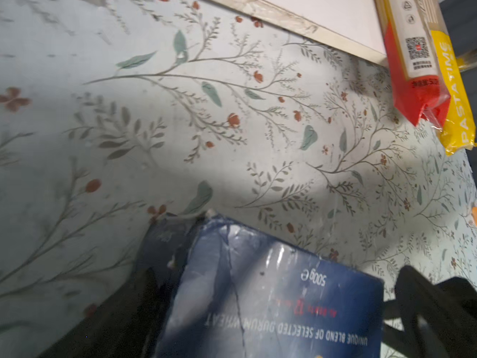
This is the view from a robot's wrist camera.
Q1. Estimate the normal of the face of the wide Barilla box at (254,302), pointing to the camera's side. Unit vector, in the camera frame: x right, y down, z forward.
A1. x=0.52, y=-0.02, z=-0.85

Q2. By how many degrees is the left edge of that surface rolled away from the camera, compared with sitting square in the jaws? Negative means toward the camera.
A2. -39

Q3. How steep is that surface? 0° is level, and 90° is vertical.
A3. 6 deg

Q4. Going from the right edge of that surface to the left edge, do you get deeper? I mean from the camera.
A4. Nope

